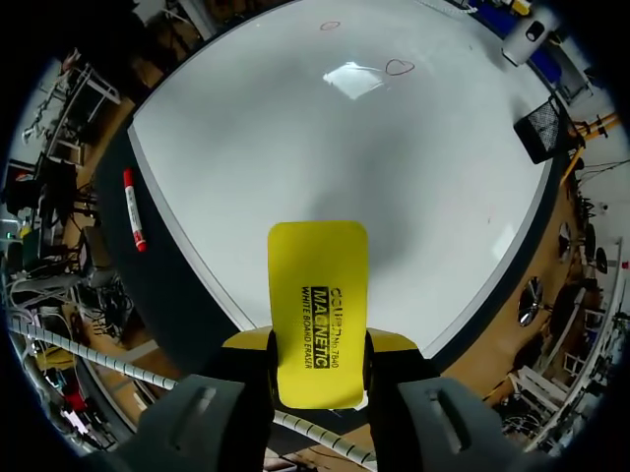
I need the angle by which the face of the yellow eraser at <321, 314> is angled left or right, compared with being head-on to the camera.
1° left
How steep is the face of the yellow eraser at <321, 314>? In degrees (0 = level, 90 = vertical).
4°
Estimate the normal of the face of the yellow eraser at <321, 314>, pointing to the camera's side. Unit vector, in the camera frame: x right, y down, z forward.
(-0.04, -0.09, -0.99)
